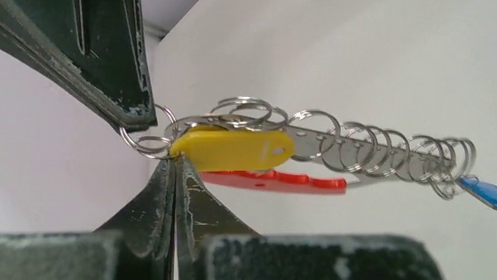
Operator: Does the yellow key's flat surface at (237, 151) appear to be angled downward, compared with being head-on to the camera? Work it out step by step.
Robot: Normal (right, down, forward): [0.35, 0.56, -0.75]
Result: Yes
